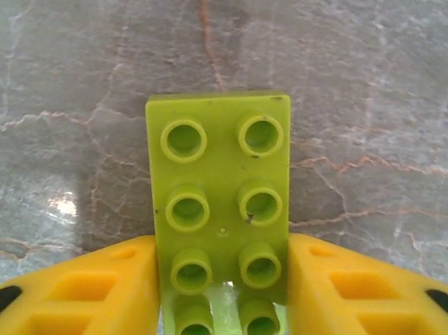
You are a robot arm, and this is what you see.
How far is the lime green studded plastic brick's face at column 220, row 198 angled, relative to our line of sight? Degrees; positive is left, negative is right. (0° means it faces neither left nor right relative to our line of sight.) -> -5
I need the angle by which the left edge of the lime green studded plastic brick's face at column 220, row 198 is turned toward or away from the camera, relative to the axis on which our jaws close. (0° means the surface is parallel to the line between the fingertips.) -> 5° toward
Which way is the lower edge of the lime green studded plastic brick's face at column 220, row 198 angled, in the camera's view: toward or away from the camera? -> Away
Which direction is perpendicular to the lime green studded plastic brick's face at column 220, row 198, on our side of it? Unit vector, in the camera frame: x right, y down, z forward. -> (0.09, 0.32, -0.94)
